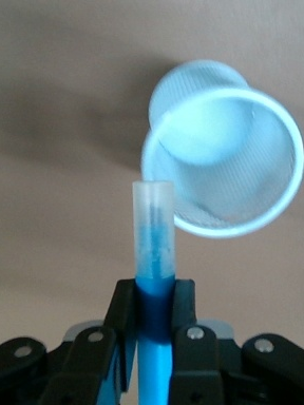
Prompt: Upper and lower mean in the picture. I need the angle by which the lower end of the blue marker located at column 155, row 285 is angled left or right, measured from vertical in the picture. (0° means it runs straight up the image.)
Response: Right by 1 degree.

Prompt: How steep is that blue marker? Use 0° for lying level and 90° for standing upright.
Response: 20 degrees.

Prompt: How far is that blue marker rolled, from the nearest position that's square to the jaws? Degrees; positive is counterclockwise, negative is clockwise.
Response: 0

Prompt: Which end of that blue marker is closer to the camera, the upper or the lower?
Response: The upper end.

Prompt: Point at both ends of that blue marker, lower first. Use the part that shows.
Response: column 156, row 404 and column 154, row 181

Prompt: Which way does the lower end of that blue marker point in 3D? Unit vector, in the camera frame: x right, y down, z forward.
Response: [0.01, 0.99, 0.13]

